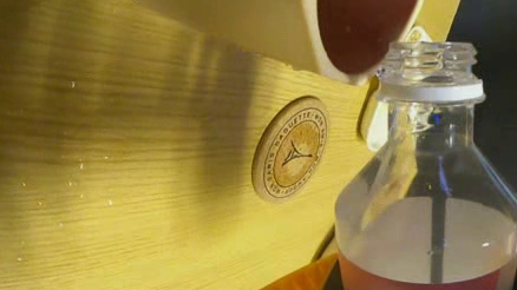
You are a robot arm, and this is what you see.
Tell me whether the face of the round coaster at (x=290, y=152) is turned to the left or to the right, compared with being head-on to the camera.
Right.
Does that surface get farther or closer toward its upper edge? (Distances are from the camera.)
Closer.
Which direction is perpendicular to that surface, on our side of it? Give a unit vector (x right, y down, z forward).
x=0.73, y=0.30, z=-0.61
